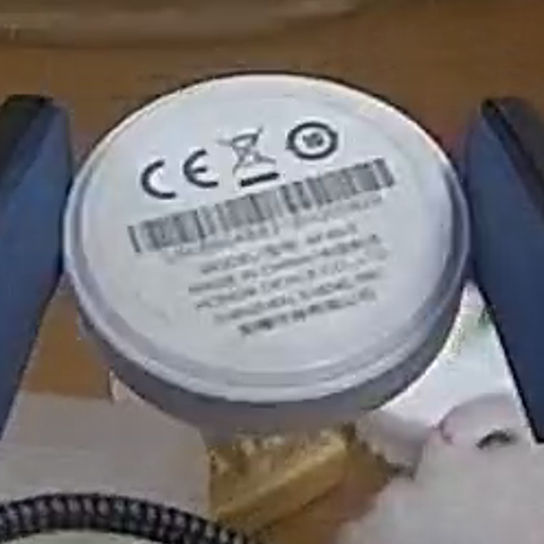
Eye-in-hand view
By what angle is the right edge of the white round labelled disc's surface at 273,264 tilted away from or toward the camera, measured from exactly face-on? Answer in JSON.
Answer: {"direction": "toward", "degrees": 3}
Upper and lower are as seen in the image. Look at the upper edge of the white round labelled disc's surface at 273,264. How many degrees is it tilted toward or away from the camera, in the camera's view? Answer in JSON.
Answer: {"direction": "away", "degrees": 27}
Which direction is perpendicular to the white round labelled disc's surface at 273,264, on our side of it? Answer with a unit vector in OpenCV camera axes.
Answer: [-0.05, -0.45, -0.89]
